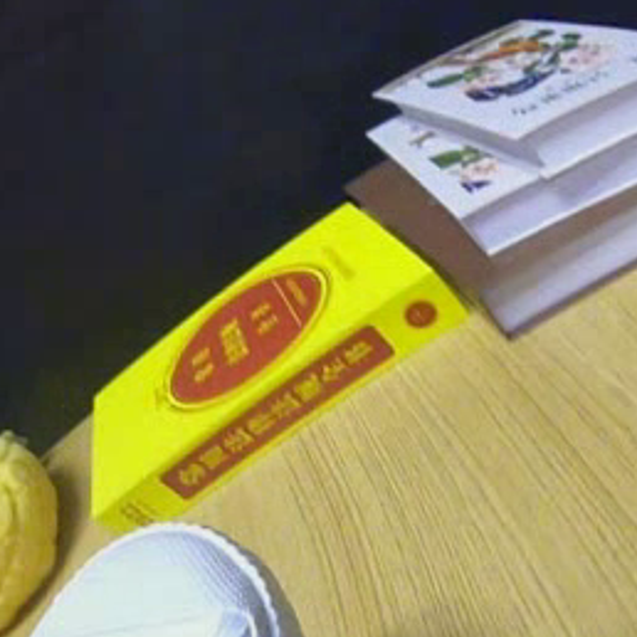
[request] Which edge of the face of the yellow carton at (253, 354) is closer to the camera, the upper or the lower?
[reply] lower
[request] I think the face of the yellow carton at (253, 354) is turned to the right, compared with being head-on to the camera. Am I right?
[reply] nope
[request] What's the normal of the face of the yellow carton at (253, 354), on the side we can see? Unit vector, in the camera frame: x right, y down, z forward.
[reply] x=-0.61, y=-0.67, z=-0.42
